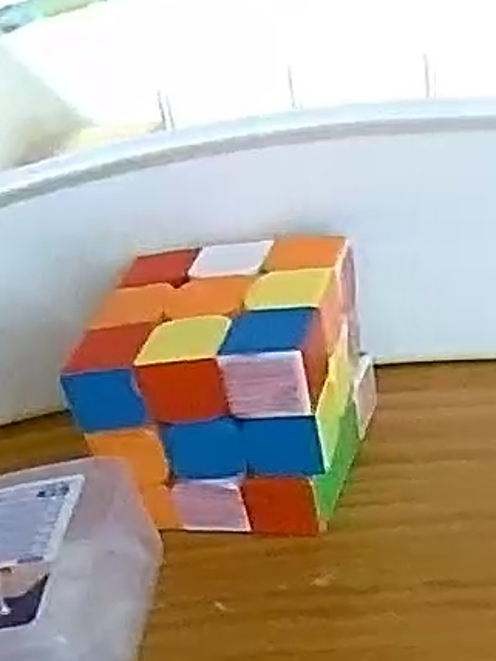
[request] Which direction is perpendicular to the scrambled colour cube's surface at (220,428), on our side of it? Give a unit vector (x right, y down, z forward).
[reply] (-0.23, 0.54, -0.81)
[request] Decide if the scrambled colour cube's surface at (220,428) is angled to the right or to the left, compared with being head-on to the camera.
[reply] to the left
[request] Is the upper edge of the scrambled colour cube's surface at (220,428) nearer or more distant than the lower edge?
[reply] nearer
